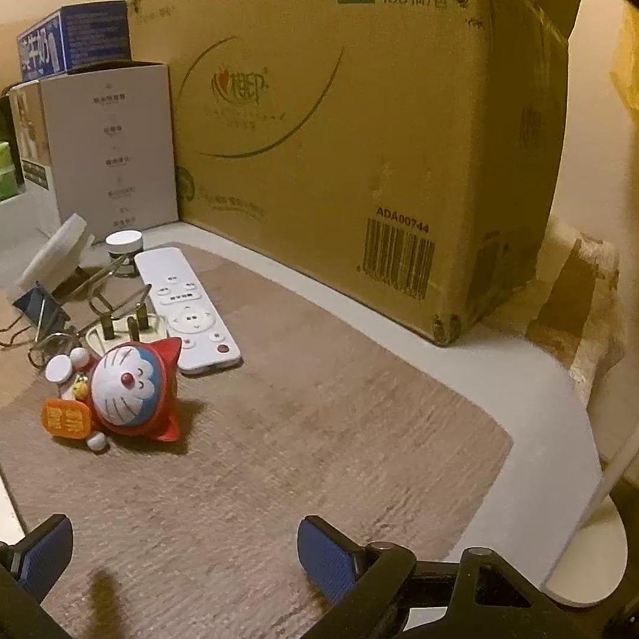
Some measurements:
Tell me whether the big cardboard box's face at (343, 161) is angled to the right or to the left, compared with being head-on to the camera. to the left
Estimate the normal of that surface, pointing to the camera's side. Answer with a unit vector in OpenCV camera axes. x=-0.66, y=0.33, z=-0.68
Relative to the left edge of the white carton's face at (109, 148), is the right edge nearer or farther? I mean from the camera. farther
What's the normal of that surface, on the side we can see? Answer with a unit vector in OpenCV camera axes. x=0.70, y=0.43, z=-0.56
